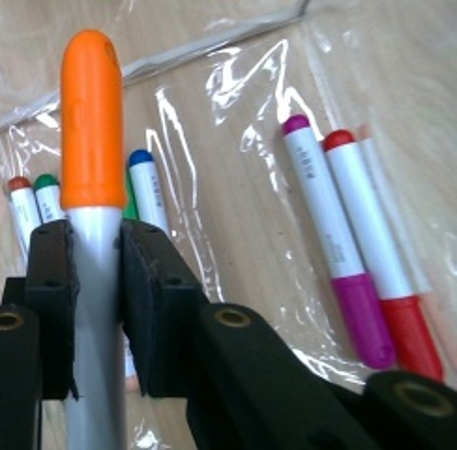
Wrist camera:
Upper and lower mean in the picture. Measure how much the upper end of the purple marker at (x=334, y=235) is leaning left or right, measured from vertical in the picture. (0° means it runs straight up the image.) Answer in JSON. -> {"direction": "left", "degrees": 20}
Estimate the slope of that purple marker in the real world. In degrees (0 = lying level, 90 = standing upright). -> 2°.
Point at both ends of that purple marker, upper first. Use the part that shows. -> (x=292, y=116) and (x=382, y=368)
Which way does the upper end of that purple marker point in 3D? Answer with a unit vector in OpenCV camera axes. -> [-0.27, -0.96, 0.11]
